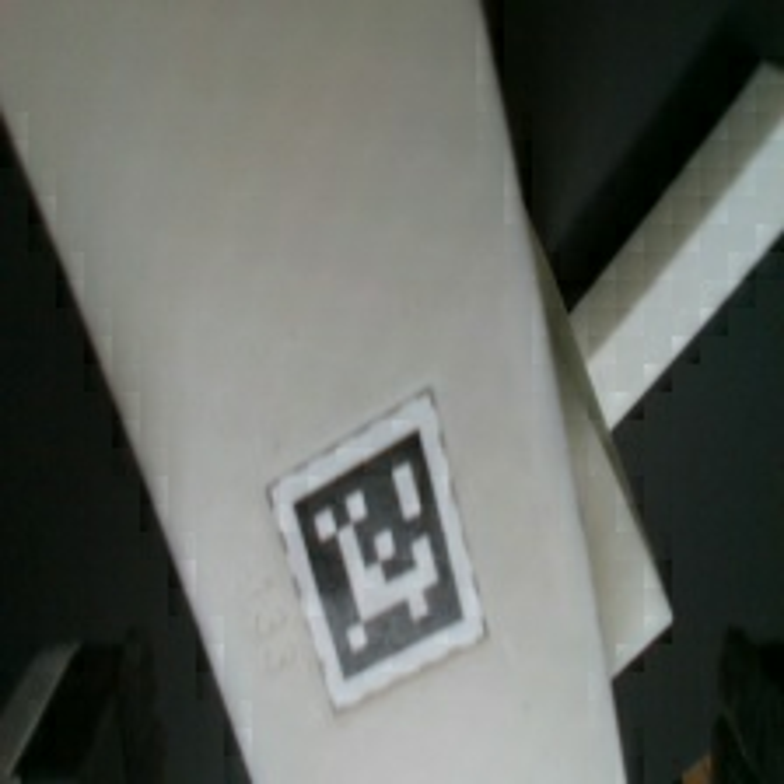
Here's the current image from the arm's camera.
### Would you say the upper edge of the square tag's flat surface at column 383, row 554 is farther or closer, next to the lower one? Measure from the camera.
closer

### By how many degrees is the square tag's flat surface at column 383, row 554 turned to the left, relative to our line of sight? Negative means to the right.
4

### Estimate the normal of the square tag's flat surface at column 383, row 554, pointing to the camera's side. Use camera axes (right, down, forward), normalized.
(-0.04, 0.39, -0.92)

